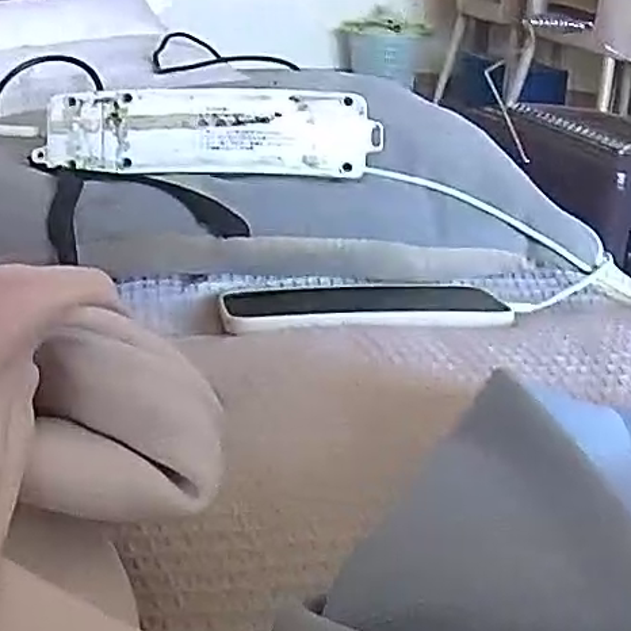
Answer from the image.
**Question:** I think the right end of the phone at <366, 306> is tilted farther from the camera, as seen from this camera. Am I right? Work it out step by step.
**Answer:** Ends: right <514, 306>; left <218, 313>
Axis, left to right (right, down, forward): [0.99, -0.06, 0.15]
Result: yes

